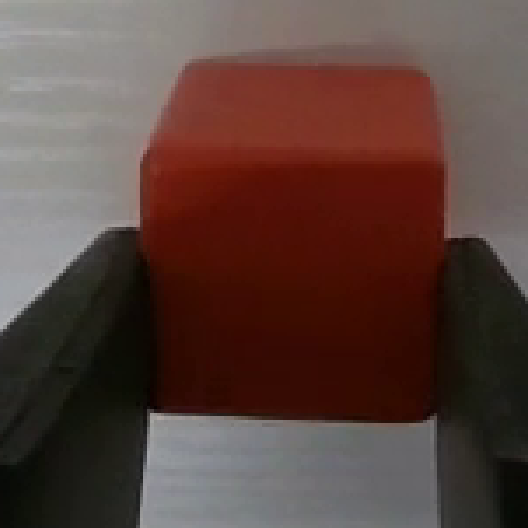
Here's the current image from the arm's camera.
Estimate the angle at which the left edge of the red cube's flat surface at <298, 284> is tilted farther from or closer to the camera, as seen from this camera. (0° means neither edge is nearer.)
Farther from the camera by 3°

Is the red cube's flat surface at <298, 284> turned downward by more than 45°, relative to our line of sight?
No

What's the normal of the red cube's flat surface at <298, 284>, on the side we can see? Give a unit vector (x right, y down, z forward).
(-0.07, 0.35, -0.93)

